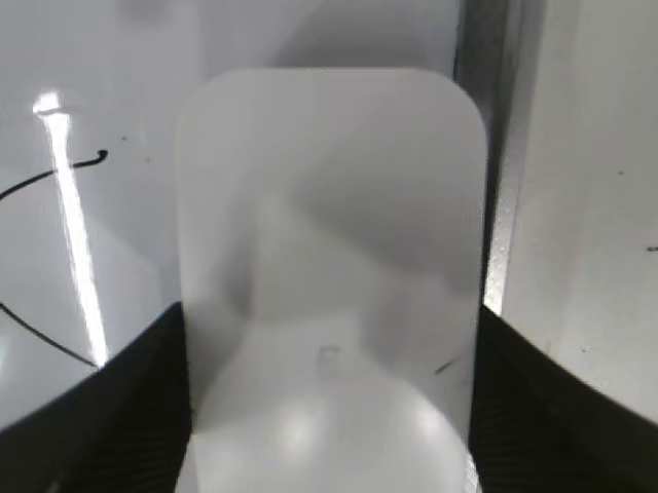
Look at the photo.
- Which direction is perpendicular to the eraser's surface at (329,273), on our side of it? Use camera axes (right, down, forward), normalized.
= x=-0.05, y=0.22, z=-0.97
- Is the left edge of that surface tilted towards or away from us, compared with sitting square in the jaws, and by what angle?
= 4 degrees away
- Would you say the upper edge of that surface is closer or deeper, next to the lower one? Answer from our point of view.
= closer
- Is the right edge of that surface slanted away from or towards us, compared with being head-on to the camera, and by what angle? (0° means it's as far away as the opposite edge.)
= 3 degrees towards
